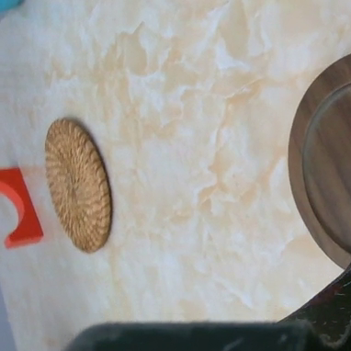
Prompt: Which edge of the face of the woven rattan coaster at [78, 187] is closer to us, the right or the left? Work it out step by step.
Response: Normal (right, down, forward): x=-0.87, y=0.15, z=-0.48
Result: The right edge

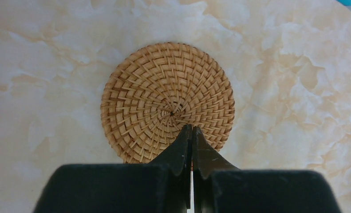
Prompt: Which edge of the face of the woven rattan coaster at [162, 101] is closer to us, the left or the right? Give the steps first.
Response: Normal (right, down, forward): x=0.21, y=0.13, z=-0.97
Result: The left edge

